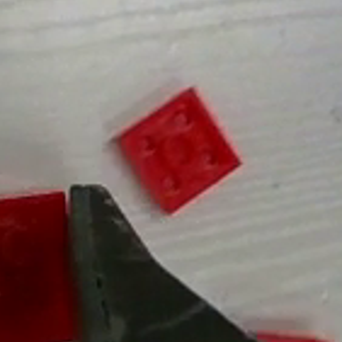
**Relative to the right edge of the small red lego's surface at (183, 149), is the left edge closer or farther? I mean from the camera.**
closer

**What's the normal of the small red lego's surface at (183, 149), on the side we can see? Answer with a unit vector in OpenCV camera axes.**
(0.18, 0.00, -0.98)

